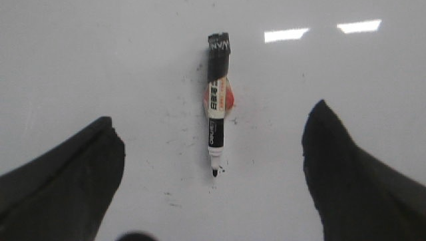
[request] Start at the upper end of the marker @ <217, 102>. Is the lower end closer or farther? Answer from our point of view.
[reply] Farther.
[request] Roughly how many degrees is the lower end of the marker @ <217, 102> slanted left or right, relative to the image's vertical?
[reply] Left by 3 deg.
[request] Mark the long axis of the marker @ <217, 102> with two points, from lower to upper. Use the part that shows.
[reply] <213, 176> and <220, 32>
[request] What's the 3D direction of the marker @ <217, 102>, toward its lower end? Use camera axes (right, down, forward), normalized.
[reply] [-0.04, 0.96, 0.26]
